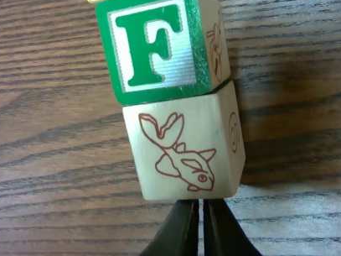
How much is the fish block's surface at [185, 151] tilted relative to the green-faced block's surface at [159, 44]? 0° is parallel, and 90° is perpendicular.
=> 3°
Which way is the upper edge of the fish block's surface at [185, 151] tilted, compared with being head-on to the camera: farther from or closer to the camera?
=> closer
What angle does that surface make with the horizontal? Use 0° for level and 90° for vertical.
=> 3°
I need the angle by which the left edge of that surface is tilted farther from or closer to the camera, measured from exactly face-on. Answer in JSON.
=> {"direction": "farther", "degrees": 16}
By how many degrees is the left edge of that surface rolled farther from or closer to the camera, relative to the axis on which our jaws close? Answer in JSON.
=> {"direction": "farther", "degrees": 12}
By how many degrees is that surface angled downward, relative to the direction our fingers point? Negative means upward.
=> -12
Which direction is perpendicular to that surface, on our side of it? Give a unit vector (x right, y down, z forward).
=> (-0.31, 0.29, -0.91)
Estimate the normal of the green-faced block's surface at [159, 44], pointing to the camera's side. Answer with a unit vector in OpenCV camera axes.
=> (-0.36, 0.29, -0.89)
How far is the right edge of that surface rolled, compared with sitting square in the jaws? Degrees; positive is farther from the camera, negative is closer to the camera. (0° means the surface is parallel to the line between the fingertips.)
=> -15
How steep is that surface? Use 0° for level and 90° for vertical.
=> 0°
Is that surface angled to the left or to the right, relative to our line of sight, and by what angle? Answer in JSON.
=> {"direction": "left", "degrees": 23}
